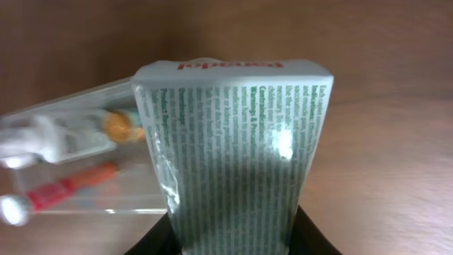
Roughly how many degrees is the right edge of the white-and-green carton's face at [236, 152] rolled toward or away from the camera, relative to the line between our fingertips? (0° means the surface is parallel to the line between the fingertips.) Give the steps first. Normal (right, down, forward): (0.00, 0.38, -0.93)
Line between the fingertips: (1.00, 0.01, 0.00)
Result: 0 degrees
